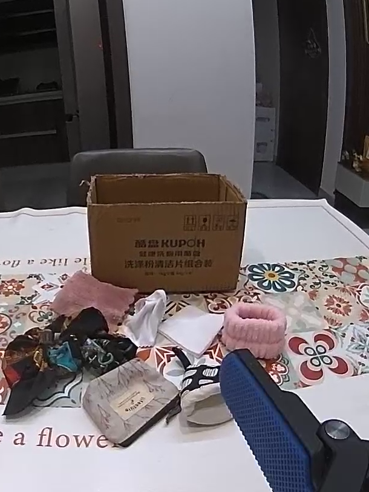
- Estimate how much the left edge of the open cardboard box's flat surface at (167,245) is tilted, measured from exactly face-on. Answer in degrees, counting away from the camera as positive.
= -6
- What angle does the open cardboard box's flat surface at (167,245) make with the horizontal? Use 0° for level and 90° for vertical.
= 90°
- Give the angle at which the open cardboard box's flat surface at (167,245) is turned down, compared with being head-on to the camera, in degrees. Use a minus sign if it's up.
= 28
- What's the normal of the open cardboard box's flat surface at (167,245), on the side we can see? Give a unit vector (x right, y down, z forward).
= (0.14, 0.47, -0.87)
